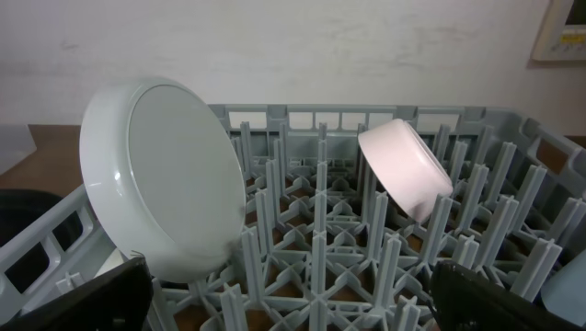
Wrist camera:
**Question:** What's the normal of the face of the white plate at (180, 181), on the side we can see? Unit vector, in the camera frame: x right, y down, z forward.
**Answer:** x=0.92, y=-0.29, z=-0.27

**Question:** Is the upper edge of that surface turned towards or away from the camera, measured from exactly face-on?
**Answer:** away

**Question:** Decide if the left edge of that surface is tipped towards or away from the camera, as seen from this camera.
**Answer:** towards

